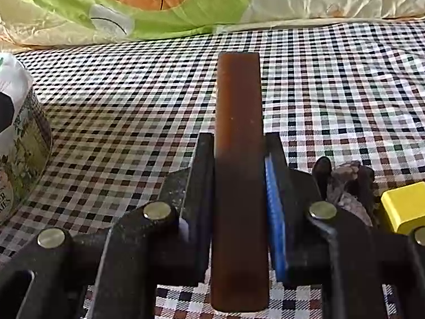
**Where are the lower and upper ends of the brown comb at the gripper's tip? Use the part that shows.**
(240, 312) and (238, 52)

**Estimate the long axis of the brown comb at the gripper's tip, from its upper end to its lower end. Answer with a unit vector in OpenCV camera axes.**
[-0.03, 0.92, -0.40]

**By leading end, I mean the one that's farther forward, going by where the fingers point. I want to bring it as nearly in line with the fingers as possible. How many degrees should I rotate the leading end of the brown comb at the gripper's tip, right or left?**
0 deg.

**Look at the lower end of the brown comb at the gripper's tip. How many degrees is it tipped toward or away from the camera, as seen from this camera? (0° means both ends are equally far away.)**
Toward the camera by 23 deg.

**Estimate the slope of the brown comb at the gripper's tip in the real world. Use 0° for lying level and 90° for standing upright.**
24 deg.

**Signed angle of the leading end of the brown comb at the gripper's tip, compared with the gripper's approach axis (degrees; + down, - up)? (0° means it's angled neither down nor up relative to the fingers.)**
-34

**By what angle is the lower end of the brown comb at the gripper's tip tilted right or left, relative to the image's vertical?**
0 deg.

